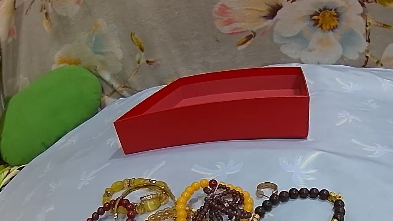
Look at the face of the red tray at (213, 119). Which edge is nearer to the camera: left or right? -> right
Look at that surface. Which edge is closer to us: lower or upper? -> upper
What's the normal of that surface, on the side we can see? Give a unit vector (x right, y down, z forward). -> (-0.29, 0.33, -0.90)
